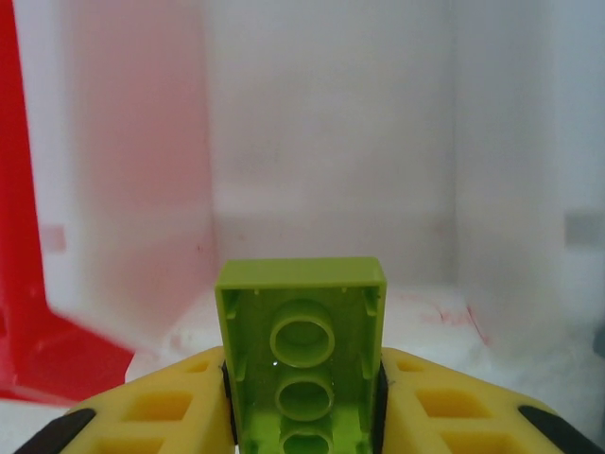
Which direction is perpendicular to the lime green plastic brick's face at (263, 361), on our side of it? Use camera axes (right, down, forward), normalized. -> x=-0.03, y=0.25, z=-0.97
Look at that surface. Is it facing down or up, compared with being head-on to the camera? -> Down.
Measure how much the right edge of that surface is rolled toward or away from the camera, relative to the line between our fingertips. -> Toward the camera by 2°.
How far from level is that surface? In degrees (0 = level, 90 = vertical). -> 10°.
